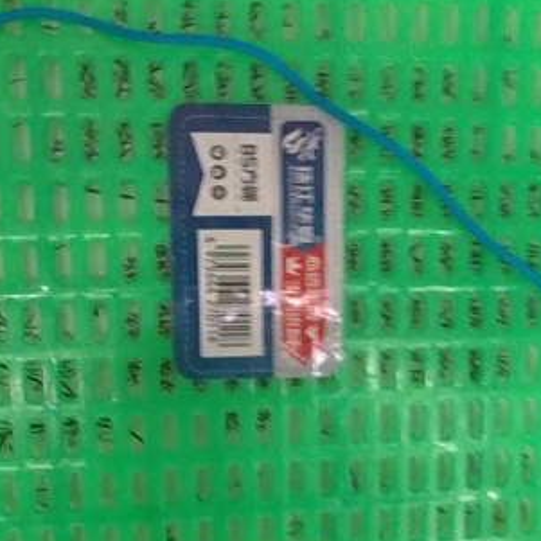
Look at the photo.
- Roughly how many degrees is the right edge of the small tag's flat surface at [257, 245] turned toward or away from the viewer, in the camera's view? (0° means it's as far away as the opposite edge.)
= 6 deg away
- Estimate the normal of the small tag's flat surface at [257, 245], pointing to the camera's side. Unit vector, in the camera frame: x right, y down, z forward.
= x=0.13, y=0.02, z=-0.99
